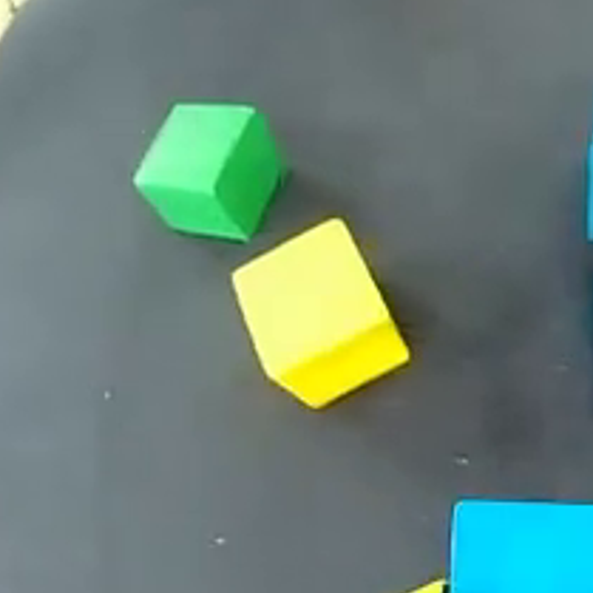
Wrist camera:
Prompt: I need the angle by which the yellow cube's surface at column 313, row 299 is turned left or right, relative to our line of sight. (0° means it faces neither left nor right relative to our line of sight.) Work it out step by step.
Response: Normal (right, down, forward): x=-0.33, y=-0.37, z=-0.87
Result: left by 19°

